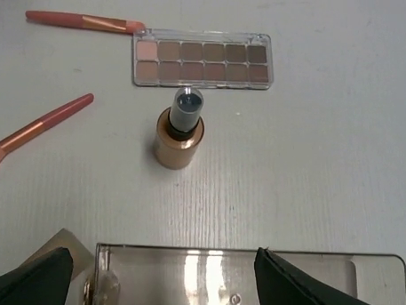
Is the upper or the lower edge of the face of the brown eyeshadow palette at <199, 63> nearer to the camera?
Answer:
the lower edge
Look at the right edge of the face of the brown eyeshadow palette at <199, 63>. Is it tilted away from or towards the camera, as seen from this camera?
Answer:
away from the camera
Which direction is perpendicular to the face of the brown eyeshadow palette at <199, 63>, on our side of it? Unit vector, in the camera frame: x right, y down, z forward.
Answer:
(0.16, -0.34, -0.93)
